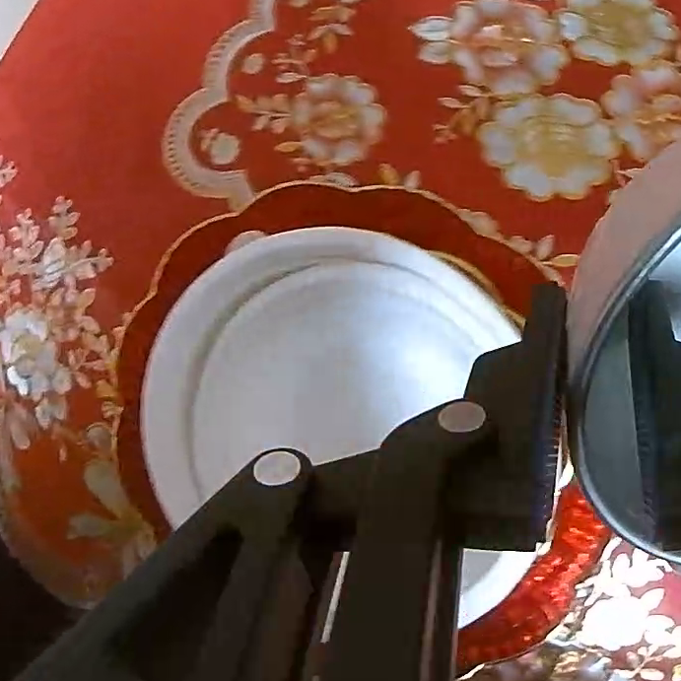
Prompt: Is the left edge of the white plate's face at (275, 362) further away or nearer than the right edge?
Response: Further away.

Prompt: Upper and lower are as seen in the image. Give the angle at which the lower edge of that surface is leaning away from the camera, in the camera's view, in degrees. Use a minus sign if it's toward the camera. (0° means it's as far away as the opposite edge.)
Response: 6

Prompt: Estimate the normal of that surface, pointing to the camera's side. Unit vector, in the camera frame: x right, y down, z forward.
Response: x=-0.08, y=0.07, z=-0.99

